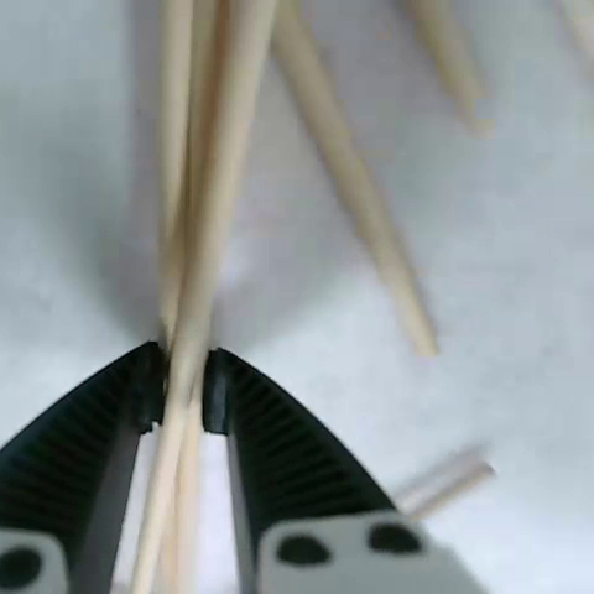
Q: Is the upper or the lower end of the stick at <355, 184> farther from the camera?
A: Lower
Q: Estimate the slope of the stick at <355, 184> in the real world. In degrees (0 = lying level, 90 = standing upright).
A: 0°
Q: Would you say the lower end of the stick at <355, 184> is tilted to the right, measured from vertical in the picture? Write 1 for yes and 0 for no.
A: 1
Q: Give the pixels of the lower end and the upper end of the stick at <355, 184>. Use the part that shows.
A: <434, 354> and <273, 6>
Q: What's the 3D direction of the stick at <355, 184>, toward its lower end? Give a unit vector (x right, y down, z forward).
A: [0.43, 0.78, 0.46]
